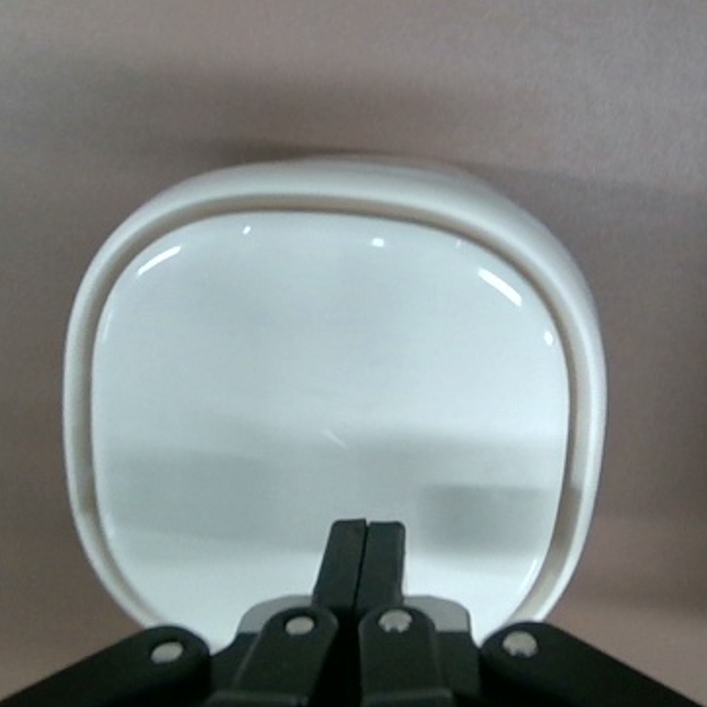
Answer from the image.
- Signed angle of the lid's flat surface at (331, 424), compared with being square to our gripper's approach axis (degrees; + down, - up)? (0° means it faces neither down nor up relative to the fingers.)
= 5
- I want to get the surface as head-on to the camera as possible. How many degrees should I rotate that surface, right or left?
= Turn it 8 deg right.
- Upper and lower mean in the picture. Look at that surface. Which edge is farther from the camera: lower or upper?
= Lower.
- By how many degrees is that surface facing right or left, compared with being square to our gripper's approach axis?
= 0 deg.
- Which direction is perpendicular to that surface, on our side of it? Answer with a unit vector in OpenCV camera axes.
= [-0.10, 0.29, -0.95]
